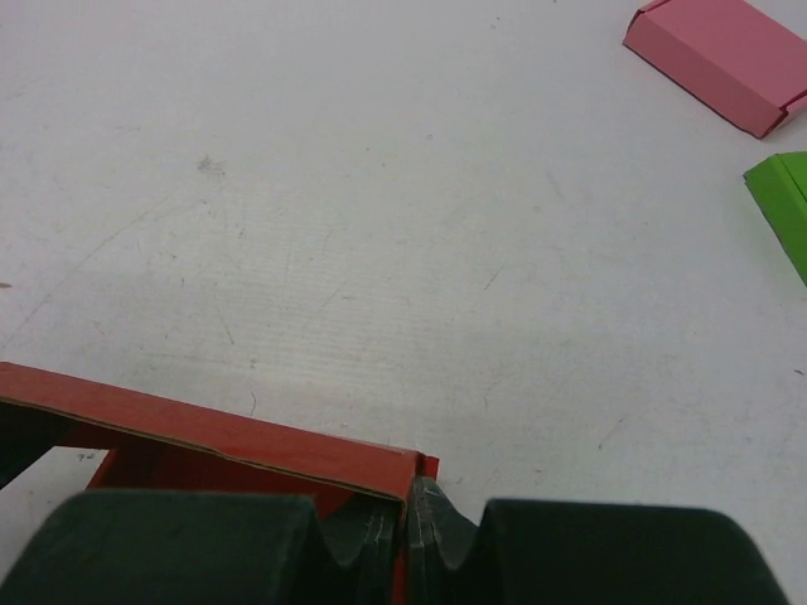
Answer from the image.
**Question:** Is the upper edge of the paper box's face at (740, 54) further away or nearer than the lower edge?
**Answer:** Further away

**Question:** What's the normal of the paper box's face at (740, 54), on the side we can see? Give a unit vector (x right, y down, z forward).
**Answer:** x=0.04, y=-0.46, z=-0.89

